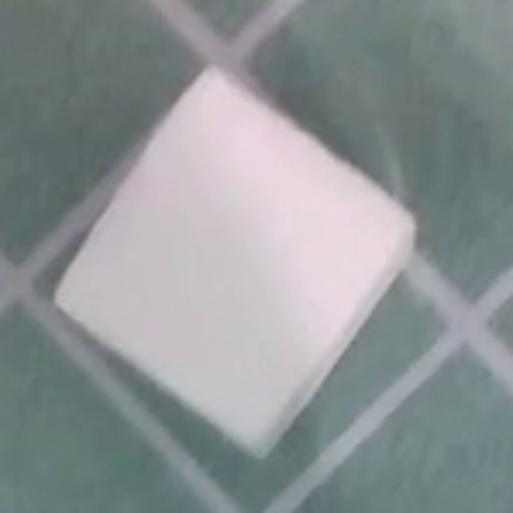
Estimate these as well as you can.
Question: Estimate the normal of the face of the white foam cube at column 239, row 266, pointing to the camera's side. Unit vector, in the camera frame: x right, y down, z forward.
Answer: (-0.04, -0.07, -1.00)

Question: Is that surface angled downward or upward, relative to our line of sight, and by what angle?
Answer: 4° up

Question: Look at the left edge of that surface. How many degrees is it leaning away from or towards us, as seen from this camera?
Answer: 3° away

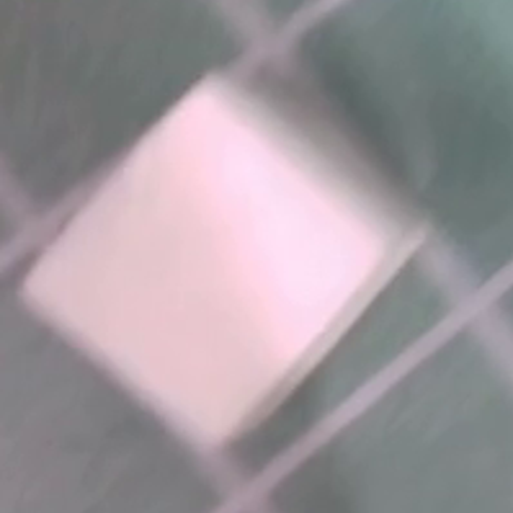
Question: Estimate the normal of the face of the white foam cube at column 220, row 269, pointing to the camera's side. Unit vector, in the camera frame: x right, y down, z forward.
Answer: (-0.17, 0.14, -0.97)

